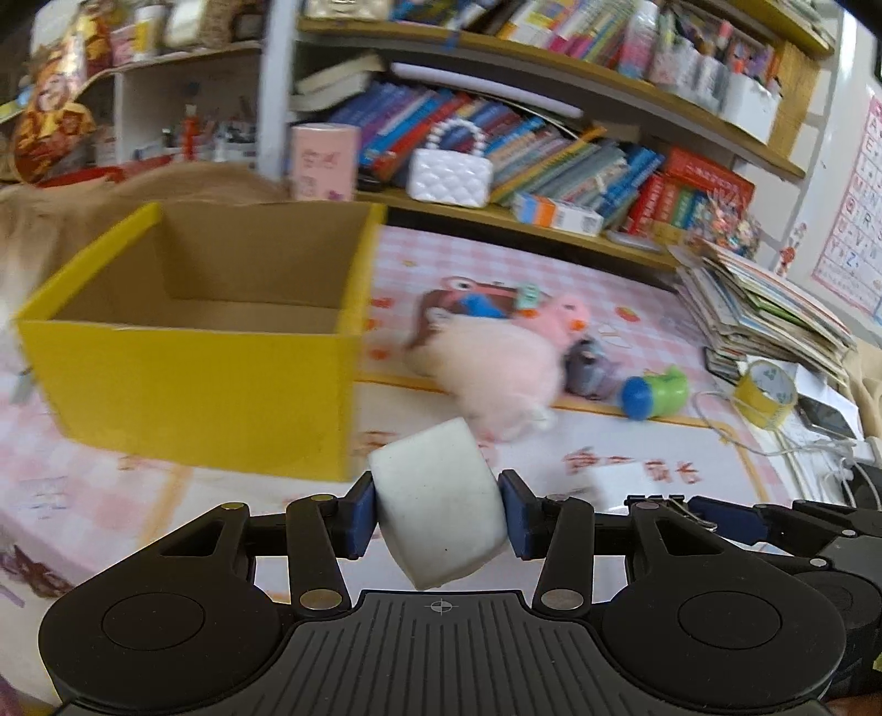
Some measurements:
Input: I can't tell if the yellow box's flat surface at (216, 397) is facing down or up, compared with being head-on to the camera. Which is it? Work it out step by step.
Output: Normal (right, down, forward): [0.09, 0.63, -0.77]
Result: down
